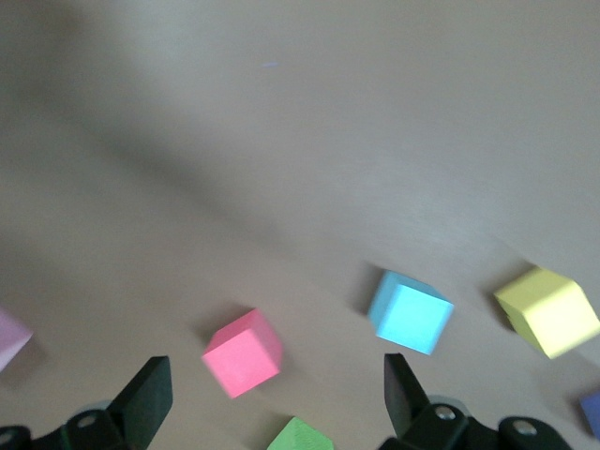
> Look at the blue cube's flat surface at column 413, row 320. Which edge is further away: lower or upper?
Lower.
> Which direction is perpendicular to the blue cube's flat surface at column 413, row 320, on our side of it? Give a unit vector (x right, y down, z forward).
x=-0.01, y=0.14, z=-0.99
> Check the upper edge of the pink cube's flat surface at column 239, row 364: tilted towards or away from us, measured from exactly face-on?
Towards.
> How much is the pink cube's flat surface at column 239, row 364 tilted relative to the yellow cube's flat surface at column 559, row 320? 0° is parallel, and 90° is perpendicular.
2 deg.
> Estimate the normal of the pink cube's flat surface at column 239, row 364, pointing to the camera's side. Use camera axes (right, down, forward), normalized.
x=-0.01, y=0.13, z=-0.99
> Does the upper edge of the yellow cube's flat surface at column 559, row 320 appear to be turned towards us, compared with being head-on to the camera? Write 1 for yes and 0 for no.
1
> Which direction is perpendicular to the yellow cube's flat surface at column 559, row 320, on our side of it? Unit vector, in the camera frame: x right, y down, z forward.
x=-0.05, y=0.15, z=-0.99
